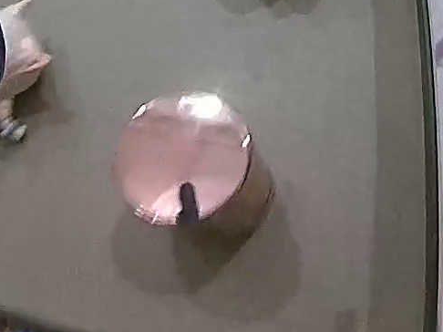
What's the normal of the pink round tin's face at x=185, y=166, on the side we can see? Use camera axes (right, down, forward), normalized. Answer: [-0.24, -0.23, -0.94]
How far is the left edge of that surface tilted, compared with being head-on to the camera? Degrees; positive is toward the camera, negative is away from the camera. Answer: -18
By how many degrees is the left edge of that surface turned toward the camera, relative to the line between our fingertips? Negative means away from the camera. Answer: -13
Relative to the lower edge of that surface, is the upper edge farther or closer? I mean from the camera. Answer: farther
